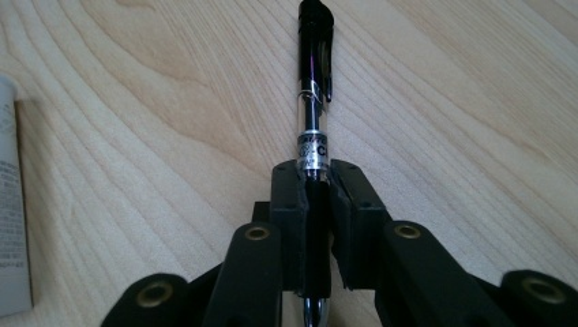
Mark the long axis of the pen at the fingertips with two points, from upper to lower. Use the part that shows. (x=309, y=0) and (x=321, y=326)
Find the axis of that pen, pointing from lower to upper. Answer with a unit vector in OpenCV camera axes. [0.00, -0.95, 0.33]
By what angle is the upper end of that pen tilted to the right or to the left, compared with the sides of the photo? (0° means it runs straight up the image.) Left by 2°
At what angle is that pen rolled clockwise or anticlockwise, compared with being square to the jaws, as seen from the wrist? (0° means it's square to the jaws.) Anticlockwise by 1°
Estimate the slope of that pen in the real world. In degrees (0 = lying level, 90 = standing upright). 0°
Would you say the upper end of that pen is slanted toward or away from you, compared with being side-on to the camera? Away
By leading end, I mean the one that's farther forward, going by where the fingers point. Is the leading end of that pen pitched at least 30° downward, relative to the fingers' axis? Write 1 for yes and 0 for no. 0
